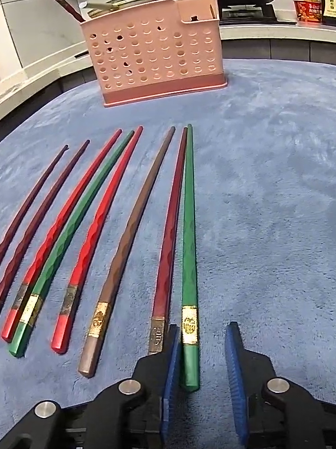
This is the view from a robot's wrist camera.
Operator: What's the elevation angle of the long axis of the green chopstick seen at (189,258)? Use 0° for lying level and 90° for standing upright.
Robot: 1°
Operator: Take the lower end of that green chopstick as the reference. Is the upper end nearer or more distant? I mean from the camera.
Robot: more distant
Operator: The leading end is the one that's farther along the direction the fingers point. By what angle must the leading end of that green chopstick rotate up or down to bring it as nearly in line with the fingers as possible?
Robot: turn it down by 37°
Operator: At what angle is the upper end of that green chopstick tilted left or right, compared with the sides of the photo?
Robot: 0°
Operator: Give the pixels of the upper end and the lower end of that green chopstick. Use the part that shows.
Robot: (189,124) and (191,392)
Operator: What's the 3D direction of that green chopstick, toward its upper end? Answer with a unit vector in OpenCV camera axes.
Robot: [0.05, -0.69, 0.72]
